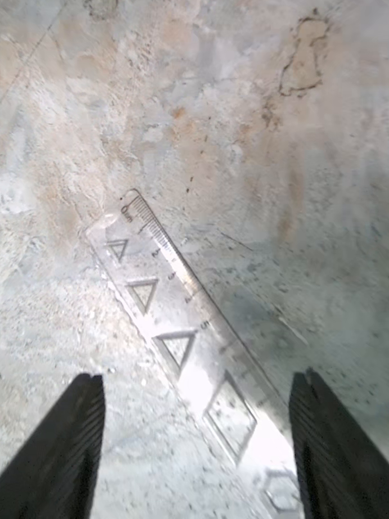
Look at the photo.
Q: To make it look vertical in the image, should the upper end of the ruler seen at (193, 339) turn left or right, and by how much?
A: turn it right by 33°
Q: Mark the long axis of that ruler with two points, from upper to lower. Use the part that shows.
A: (107, 206) and (305, 512)
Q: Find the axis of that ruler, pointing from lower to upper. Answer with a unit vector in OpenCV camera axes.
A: [-0.59, -0.81, 0.03]
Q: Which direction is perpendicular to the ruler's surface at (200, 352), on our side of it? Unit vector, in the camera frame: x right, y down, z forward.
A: [-0.26, 0.16, -0.95]
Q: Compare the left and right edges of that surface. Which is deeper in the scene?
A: left
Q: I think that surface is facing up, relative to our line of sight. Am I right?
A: no
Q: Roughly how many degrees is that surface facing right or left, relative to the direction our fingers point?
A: left by 18°
